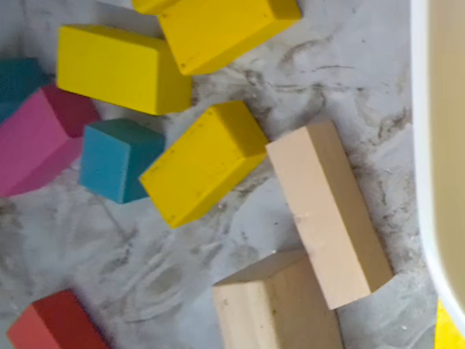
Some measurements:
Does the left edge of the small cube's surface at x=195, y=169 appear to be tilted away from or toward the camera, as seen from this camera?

away from the camera

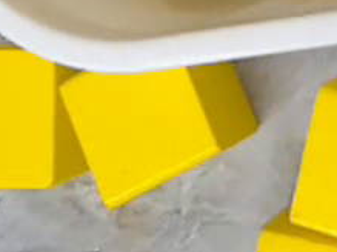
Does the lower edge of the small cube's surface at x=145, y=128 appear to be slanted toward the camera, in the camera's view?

no

